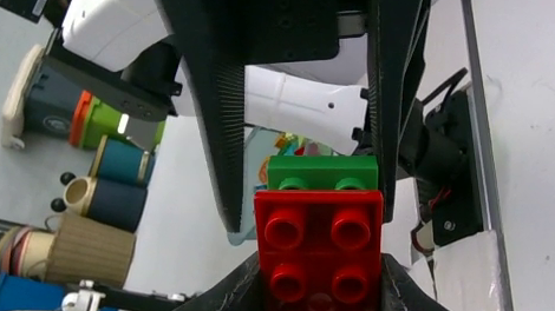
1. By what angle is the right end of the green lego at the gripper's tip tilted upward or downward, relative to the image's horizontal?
down by 1 deg
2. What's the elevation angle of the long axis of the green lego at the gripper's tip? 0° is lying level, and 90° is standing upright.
57 deg
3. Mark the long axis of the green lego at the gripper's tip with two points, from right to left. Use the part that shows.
[377, 173] and [267, 172]
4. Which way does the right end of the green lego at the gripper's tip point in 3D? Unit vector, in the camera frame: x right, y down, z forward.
[0.99, 0.00, -0.16]
